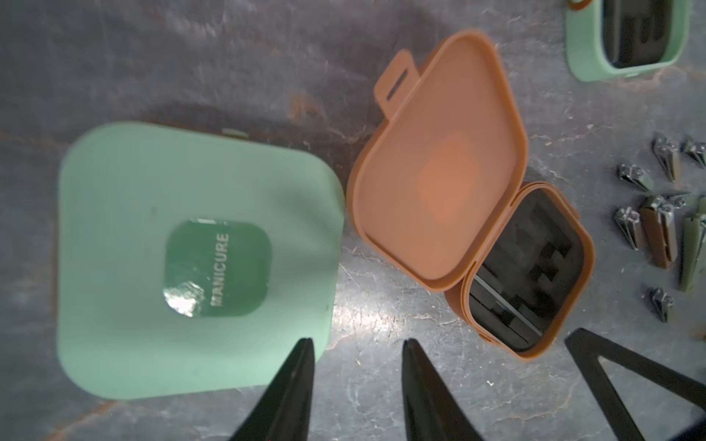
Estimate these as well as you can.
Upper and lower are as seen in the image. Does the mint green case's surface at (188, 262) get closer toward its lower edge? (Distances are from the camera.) nope
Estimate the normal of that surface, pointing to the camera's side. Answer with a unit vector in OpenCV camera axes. (0.29, 0.17, -0.94)
